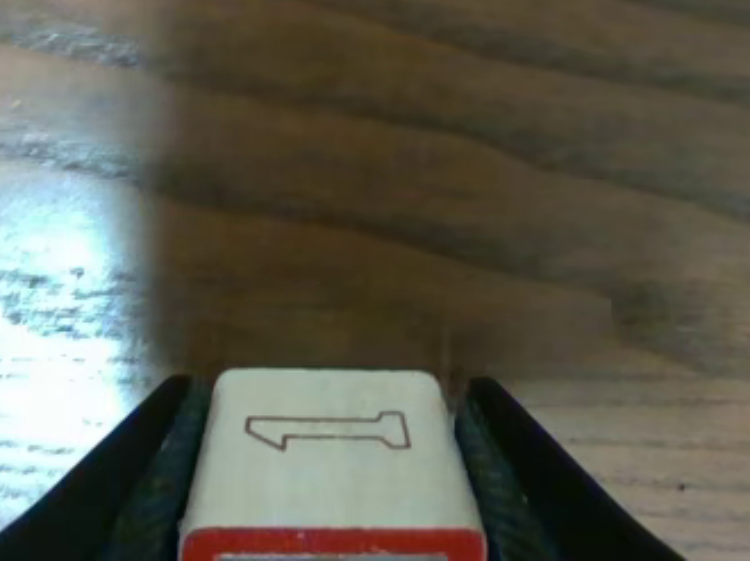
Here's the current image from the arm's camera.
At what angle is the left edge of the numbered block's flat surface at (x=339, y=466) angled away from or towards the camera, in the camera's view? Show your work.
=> Normal (right, down, forward): (-0.02, -0.89, -0.46)
Result: 3° away
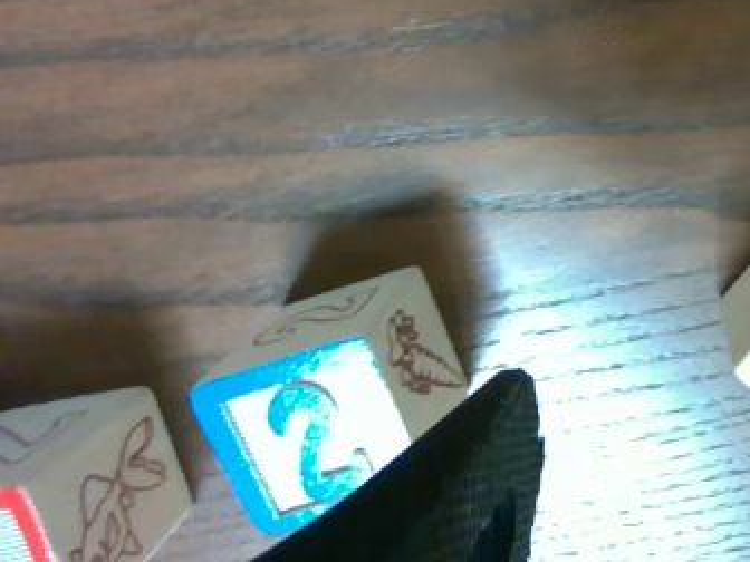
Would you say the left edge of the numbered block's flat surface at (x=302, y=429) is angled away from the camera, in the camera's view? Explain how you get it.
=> Normal (right, down, forward): (-0.31, 0.33, -0.89)
Result: yes
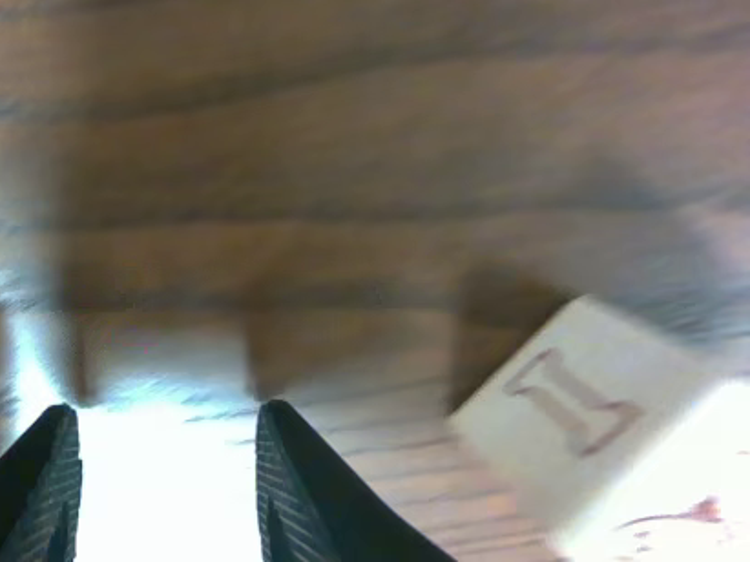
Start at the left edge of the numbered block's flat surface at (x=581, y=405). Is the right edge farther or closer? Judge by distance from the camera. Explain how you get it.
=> Normal (right, down, forward): (-0.66, -0.62, -0.43)
Result: closer
